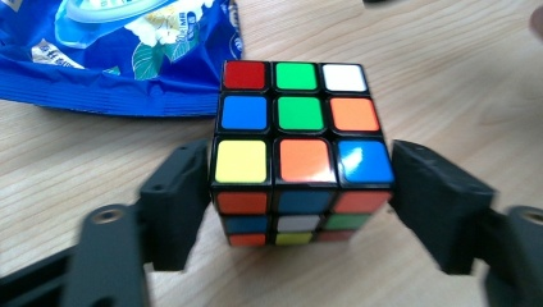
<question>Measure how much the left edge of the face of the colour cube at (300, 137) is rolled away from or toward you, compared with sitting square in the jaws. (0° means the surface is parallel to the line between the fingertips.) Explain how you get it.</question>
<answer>Normal (right, down, forward): [0.05, -0.53, -0.85]
Line between the fingertips: [1.00, 0.00, 0.00]
Result: 3° toward</answer>
